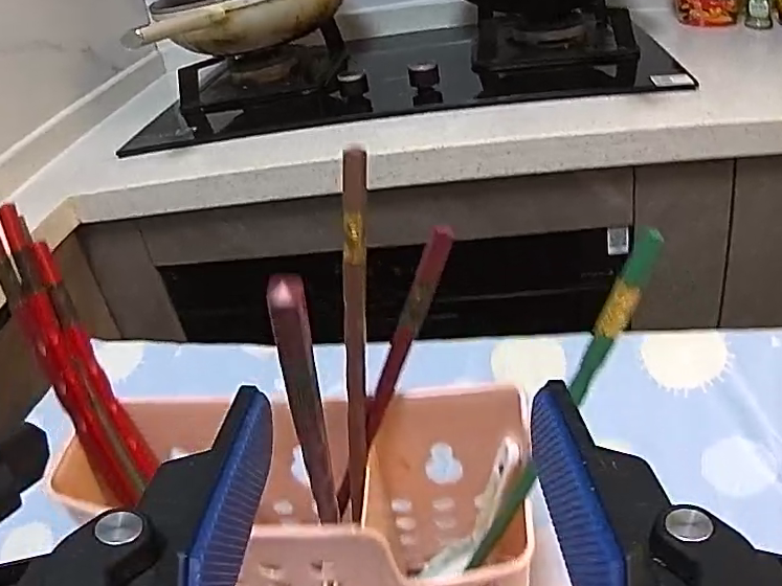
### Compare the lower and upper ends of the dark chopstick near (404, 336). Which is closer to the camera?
Upper.

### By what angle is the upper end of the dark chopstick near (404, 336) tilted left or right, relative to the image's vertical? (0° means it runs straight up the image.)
20° right.

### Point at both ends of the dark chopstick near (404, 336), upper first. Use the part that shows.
(445, 226) and (363, 445)

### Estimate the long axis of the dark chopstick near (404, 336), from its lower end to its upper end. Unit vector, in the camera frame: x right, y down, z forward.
x=0.32, y=-0.90, z=-0.30

